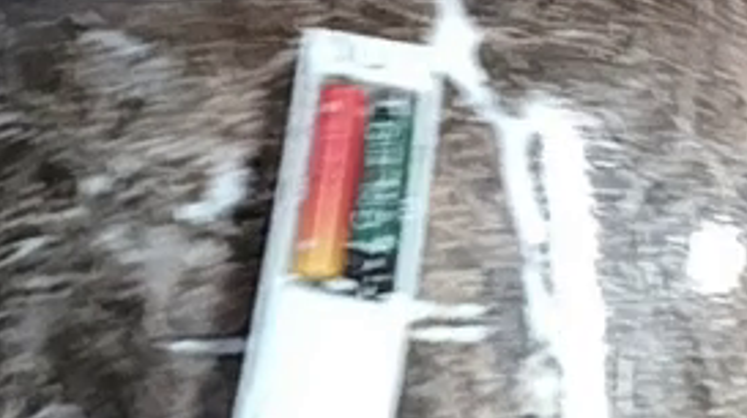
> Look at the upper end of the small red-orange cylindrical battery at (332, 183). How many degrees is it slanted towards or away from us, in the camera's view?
22 degrees away.
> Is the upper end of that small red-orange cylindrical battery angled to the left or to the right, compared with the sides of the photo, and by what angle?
8 degrees right.
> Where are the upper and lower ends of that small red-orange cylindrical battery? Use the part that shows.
(344, 85) and (317, 281)
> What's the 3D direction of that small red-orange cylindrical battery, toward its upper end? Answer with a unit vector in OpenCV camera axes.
x=0.11, y=-0.93, z=0.35
